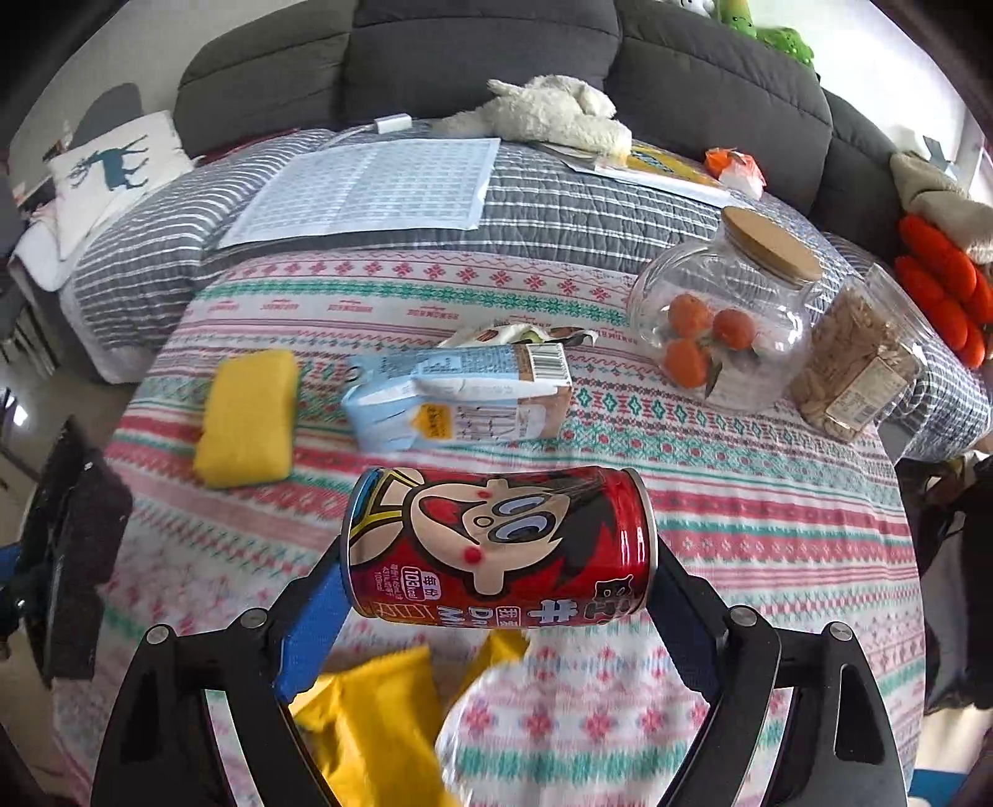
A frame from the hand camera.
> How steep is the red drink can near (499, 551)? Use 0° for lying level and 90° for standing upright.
5°
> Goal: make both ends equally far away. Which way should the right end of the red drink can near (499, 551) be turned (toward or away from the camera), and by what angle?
turn it away from the camera by 1°
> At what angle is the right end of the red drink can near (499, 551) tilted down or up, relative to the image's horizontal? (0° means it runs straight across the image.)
up by 1°
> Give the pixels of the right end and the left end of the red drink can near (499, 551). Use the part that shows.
(658, 542) and (340, 547)
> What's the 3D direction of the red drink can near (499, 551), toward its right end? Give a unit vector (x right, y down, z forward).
(1.00, -0.02, -0.01)
